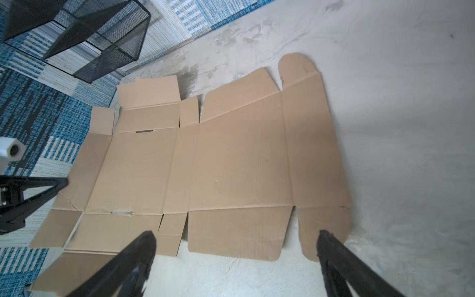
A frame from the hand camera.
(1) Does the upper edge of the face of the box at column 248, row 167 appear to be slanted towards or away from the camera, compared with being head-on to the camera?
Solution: away
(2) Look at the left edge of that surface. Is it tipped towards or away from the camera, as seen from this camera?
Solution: away
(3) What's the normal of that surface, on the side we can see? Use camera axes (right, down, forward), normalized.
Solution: (-0.50, -0.33, -0.80)
